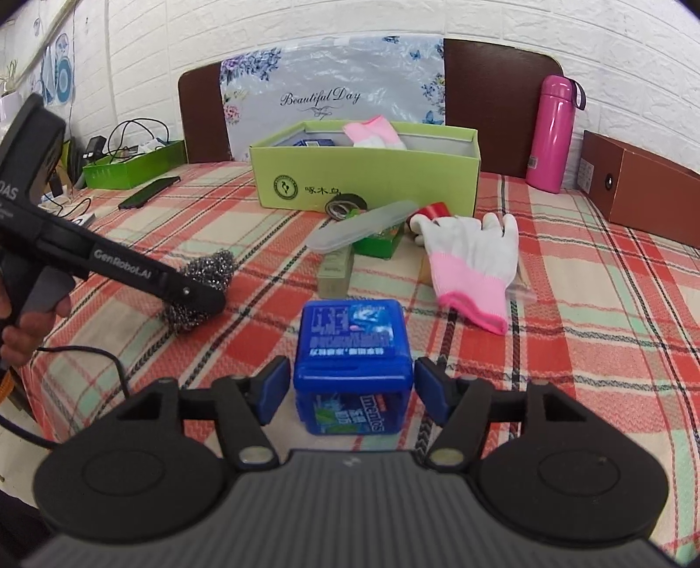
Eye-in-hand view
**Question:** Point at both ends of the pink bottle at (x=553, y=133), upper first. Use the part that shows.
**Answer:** (x=561, y=75) and (x=541, y=190)

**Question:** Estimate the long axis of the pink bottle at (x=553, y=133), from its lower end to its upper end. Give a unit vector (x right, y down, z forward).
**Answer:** [0.12, -0.88, -0.46]

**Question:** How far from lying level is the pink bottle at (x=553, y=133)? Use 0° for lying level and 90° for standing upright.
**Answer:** 77°

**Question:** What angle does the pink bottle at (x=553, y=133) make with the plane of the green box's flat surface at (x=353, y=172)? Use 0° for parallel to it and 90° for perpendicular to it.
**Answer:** 15°

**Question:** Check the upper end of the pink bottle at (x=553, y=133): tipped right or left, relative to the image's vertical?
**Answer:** Right

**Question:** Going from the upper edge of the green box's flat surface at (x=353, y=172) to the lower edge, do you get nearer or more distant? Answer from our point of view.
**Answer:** More distant

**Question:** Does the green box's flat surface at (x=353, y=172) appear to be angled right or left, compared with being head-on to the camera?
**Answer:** Left

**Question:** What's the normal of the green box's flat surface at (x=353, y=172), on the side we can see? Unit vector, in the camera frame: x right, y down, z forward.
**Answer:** [-0.33, 0.62, -0.71]

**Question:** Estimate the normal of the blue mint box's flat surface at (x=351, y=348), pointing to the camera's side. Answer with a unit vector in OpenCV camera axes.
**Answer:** [-0.07, -0.76, -0.64]

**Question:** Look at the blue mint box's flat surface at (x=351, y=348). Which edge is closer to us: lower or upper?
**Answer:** Lower

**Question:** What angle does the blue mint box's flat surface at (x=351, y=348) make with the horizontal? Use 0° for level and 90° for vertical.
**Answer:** 4°

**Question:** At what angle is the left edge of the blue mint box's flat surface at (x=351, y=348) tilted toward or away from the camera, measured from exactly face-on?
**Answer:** 5° away

